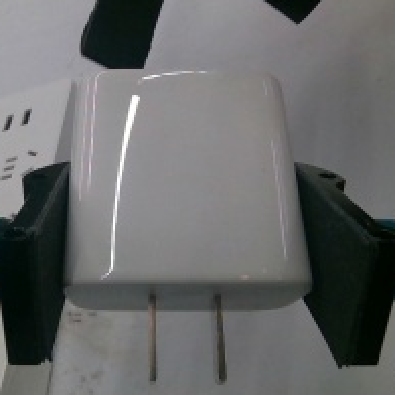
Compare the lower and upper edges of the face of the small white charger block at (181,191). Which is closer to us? Lower
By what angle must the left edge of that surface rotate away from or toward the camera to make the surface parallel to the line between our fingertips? Turn it 1 degree toward the camera
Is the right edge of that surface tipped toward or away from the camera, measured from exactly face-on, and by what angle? 4 degrees away
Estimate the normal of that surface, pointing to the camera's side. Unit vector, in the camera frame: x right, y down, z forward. x=0.09, y=-0.42, z=-0.90
